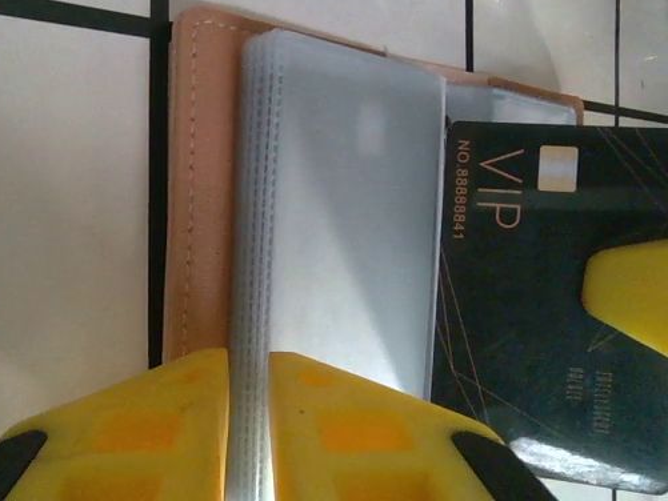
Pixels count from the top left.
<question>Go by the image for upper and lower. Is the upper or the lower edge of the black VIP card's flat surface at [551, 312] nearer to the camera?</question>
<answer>upper</answer>
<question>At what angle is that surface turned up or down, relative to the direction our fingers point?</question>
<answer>22 degrees up</answer>
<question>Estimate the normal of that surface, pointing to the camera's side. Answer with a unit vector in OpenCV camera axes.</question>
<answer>(0.01, 0.20, -0.98)</answer>
